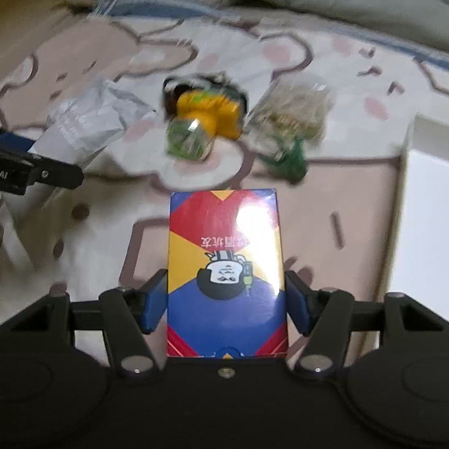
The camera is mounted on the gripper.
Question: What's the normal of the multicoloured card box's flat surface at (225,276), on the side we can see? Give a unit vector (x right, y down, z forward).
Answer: [-0.06, -0.38, -0.92]

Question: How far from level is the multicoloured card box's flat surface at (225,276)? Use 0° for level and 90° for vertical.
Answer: 6 degrees

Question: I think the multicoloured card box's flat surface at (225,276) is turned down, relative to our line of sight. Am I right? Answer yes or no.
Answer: no

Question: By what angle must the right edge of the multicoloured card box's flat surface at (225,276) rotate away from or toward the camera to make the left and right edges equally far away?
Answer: turn it 3 degrees away from the camera

